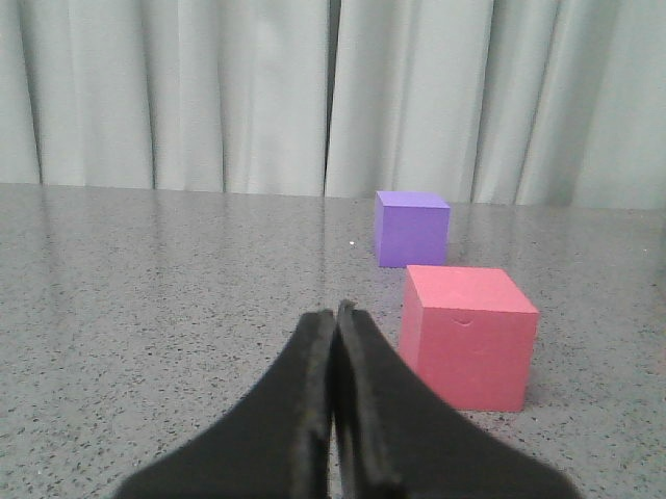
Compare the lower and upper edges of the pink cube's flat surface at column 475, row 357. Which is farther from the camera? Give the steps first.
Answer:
Normal (right, down, forward): [-0.01, 0.35, -0.94]
Result: lower
